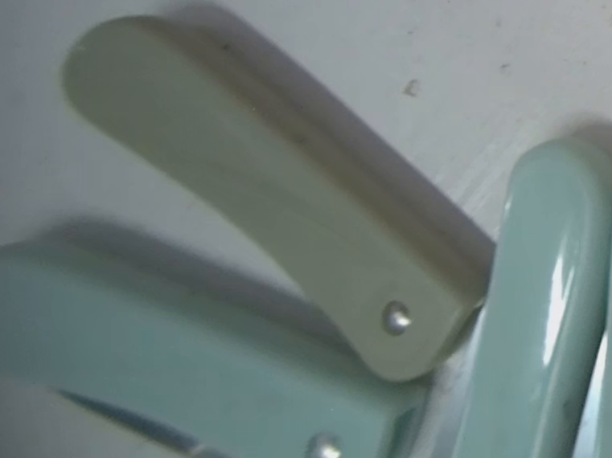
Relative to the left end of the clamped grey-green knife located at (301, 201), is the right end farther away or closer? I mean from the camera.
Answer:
Closer.
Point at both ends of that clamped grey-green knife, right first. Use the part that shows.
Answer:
(453, 349) and (111, 19)
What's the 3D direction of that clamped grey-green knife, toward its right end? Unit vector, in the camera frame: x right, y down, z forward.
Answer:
(0.59, 0.68, -0.44)
